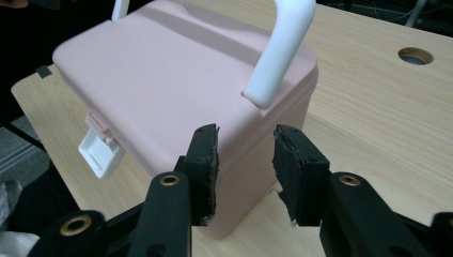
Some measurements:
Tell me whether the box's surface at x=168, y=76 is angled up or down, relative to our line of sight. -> up
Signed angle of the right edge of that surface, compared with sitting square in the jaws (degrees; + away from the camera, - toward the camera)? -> -7
